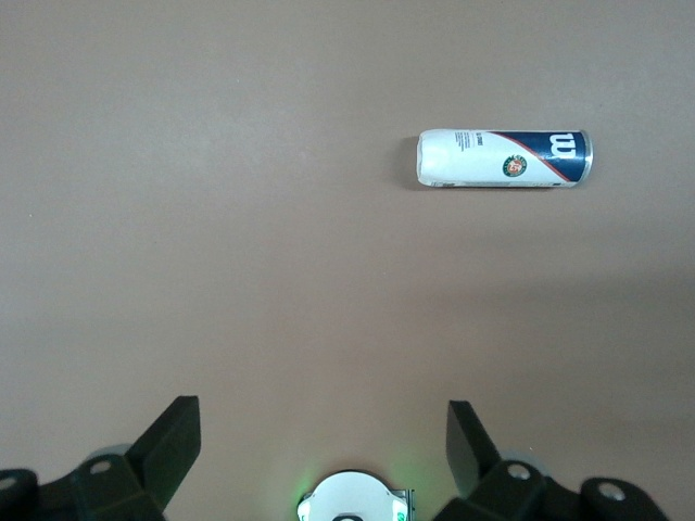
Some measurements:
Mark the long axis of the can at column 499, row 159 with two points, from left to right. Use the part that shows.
column 417, row 158 and column 592, row 161

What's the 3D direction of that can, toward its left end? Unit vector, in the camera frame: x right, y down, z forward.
(-1.00, -0.03, 0.06)

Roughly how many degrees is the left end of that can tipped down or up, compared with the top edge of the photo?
1 deg up

